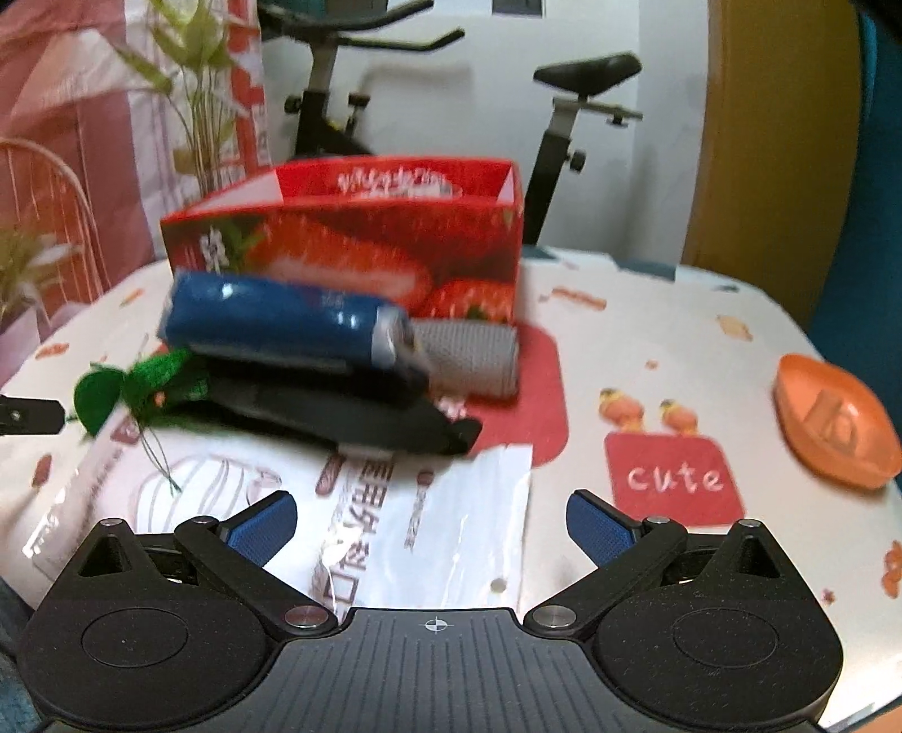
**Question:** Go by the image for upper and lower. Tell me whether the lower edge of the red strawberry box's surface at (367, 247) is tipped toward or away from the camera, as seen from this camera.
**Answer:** away

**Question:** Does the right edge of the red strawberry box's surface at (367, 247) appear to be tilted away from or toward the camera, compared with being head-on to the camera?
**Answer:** toward

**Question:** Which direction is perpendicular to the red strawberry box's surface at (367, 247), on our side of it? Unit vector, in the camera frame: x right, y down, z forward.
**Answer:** [-0.14, 0.58, -0.81]

